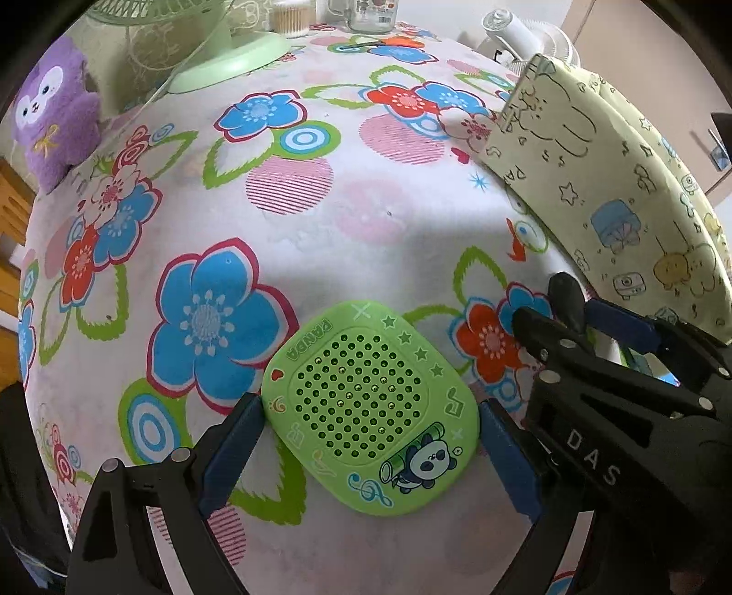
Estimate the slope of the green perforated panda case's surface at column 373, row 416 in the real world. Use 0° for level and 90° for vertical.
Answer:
5°.
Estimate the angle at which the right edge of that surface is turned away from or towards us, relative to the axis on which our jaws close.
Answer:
Towards us by 1°.
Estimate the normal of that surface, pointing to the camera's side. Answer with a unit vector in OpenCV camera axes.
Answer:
(-0.02, -0.37, -0.93)
